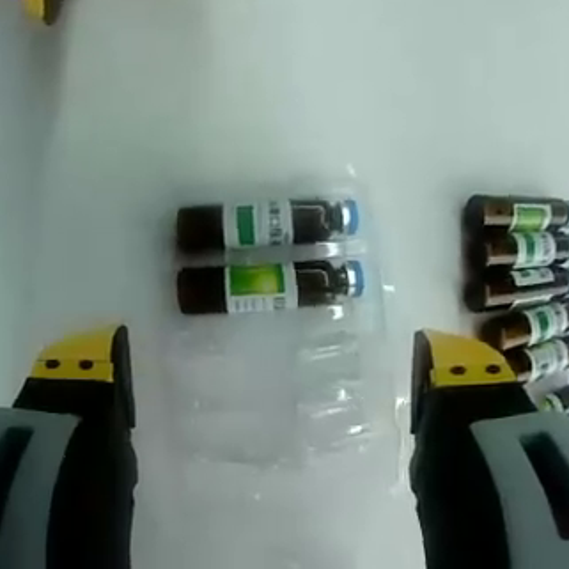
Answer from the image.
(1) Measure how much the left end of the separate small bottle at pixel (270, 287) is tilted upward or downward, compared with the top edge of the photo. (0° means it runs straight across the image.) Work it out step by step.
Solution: Ends: left (176, 291); right (363, 278)
Result: 4 degrees downward
